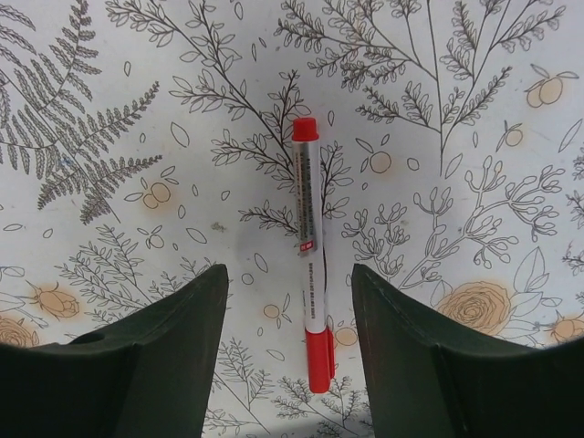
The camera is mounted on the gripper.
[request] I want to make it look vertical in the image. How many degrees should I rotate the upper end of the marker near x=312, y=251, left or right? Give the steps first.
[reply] Ends: upper x=303, y=117; lower x=321, y=392
Result: Turn it 4 deg right
